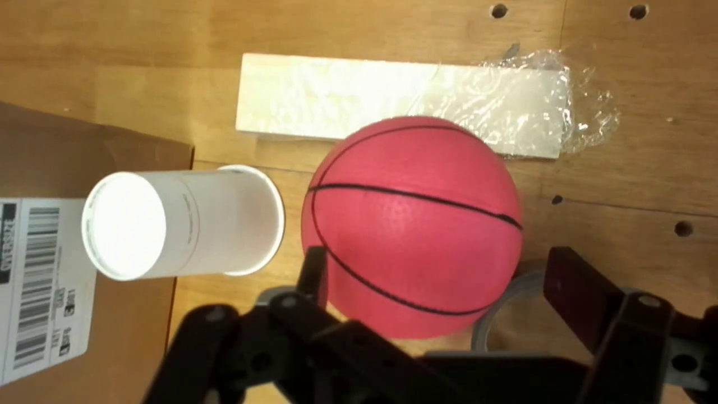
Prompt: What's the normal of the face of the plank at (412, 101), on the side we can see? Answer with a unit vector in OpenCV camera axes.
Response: [-0.22, 0.01, -0.98]

